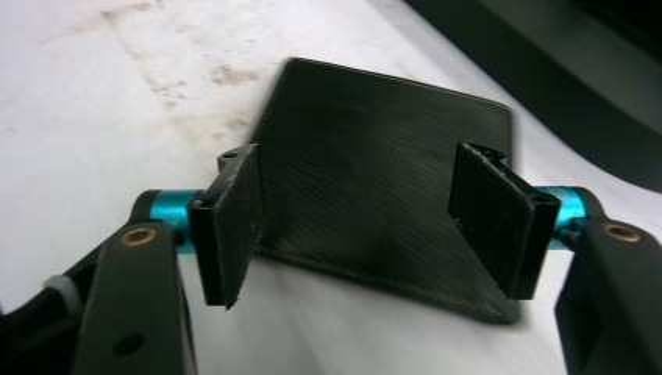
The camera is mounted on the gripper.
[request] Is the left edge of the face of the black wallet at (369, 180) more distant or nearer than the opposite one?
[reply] Nearer
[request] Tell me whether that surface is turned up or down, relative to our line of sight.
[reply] Up
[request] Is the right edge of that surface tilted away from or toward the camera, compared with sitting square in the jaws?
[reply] Away from the camera
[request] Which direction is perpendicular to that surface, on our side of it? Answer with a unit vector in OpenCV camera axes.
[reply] x=0.15, y=-0.50, z=-0.85
